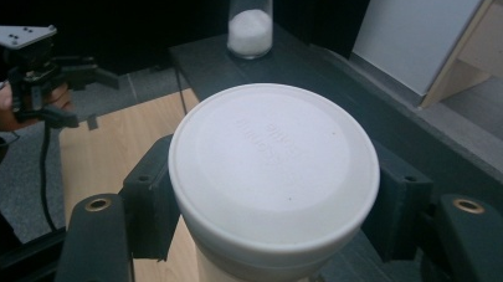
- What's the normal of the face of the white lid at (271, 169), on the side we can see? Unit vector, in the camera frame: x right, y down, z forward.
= x=0.02, y=-0.64, z=-0.77
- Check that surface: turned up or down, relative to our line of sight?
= up
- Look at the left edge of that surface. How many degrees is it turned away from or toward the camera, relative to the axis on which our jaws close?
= 1° away
